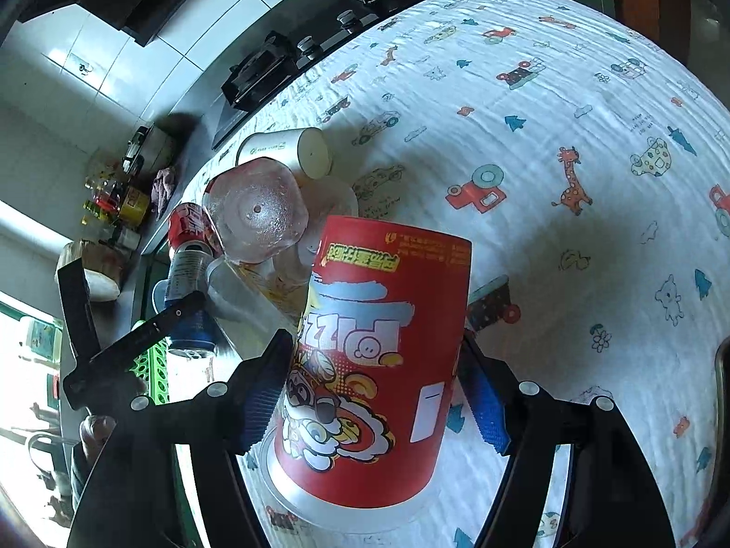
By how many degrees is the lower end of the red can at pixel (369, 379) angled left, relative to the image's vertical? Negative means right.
14
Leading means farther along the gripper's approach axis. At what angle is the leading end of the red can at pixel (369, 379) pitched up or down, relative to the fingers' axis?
Up by 65 degrees.
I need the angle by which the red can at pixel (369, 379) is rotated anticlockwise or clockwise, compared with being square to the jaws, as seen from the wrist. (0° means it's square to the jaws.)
Clockwise by 15 degrees.
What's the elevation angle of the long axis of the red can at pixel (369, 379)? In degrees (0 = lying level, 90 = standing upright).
3 degrees.
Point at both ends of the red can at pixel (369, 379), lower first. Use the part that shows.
(328, 527) and (405, 225)
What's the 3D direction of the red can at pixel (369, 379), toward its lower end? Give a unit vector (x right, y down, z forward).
x=-0.23, y=0.96, z=-0.12
